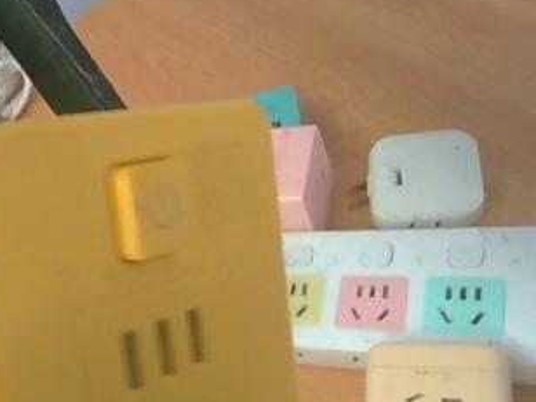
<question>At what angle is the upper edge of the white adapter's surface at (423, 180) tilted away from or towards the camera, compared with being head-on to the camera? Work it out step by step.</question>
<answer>Normal (right, down, forward): [-0.21, -0.57, -0.79]
Result: 36° away</answer>
